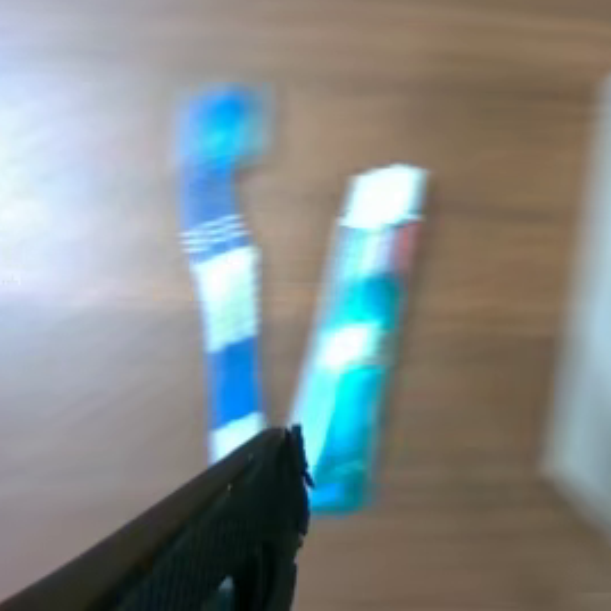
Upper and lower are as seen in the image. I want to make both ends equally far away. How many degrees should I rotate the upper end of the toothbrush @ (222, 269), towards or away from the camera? turn it towards the camera by 3 degrees
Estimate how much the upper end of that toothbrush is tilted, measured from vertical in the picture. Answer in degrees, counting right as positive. -6
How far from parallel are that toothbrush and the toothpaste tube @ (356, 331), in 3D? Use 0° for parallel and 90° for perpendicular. 17 degrees
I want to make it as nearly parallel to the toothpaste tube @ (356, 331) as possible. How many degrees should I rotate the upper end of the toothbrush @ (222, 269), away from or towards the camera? turn it towards the camera by 5 degrees
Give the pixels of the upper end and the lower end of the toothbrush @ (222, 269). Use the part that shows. (205, 87) and (241, 454)
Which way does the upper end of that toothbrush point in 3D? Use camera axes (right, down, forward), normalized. [-0.12, -0.99, 0.00]
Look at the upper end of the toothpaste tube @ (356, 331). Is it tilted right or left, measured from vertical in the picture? right
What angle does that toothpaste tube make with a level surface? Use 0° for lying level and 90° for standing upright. 2 degrees
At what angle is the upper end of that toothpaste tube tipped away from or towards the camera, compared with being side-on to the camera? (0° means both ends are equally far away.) towards the camera by 5 degrees
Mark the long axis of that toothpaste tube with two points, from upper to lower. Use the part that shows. (388, 161) and (322, 516)
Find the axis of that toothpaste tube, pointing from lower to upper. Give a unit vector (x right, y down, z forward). [0.17, -0.98, -0.06]
